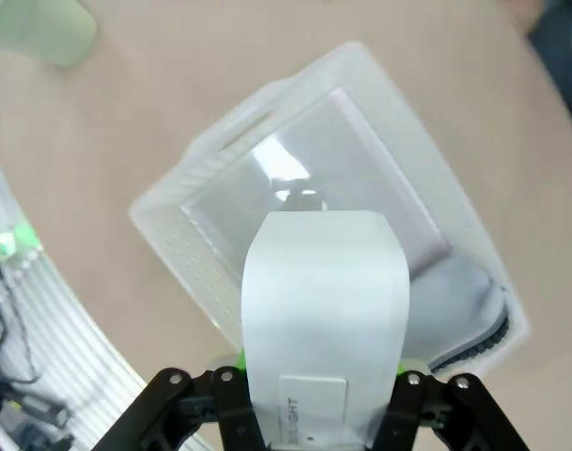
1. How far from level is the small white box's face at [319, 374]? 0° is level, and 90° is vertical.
8°
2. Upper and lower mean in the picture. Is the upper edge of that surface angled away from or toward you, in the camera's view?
toward
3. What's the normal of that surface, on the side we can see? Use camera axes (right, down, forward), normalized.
x=-0.11, y=0.21, z=-0.97
